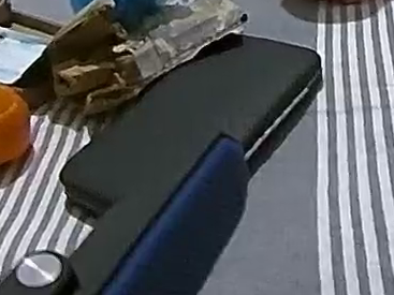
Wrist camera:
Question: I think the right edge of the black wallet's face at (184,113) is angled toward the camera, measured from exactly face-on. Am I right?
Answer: Yes

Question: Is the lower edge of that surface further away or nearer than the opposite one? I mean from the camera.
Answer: Nearer

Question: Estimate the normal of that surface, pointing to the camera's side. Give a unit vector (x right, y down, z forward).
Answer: [-0.21, -0.76, -0.62]

